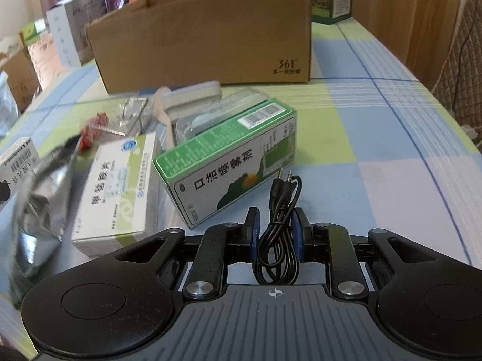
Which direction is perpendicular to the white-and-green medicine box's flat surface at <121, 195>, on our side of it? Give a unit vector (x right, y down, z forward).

[-0.12, -0.67, -0.74]

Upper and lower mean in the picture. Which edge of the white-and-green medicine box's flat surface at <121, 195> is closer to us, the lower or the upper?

the lower edge

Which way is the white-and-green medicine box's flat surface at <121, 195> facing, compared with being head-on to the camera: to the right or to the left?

to the left

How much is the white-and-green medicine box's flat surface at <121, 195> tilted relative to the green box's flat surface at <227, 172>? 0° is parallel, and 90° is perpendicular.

88 deg

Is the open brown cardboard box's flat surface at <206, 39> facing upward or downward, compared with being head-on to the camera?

downward

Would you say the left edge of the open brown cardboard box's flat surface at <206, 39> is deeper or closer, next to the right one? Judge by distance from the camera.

deeper

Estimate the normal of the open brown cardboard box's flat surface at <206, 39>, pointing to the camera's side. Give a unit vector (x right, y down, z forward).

[-0.12, 0.79, -0.60]

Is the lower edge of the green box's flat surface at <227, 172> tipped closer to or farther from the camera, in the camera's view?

farther from the camera

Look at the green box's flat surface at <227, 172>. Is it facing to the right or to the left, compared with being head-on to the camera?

to the right

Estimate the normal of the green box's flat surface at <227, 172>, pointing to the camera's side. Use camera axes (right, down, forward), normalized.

[0.55, 0.54, -0.63]

